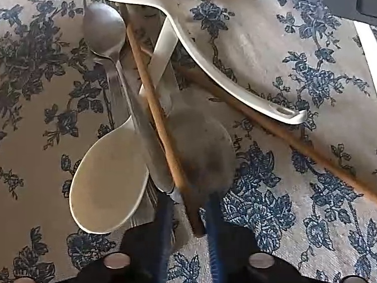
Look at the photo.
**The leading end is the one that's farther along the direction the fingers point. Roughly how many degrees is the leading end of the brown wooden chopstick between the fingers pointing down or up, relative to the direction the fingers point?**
37 deg up

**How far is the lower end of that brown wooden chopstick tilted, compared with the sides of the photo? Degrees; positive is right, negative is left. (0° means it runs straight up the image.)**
19

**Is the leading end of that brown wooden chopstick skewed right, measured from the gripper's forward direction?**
no

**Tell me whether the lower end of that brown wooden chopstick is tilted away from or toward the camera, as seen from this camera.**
toward the camera

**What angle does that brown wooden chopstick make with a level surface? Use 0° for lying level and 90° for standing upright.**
8 deg

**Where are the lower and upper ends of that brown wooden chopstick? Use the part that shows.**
201,236 and 127,24

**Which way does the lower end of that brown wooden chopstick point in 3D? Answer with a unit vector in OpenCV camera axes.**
[0.32, 0.79, -0.53]

